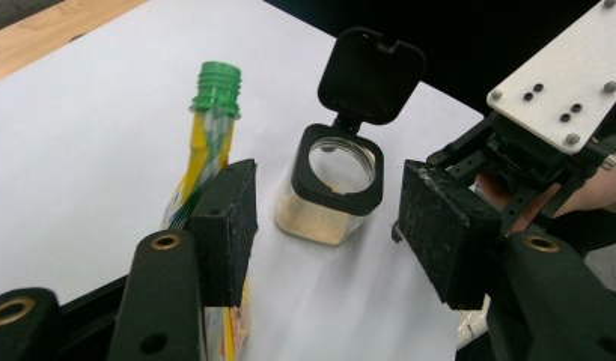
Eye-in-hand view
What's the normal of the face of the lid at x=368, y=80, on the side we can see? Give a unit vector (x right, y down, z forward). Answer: (-0.14, 0.71, -0.69)
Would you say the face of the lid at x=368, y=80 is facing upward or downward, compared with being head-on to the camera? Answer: Downward
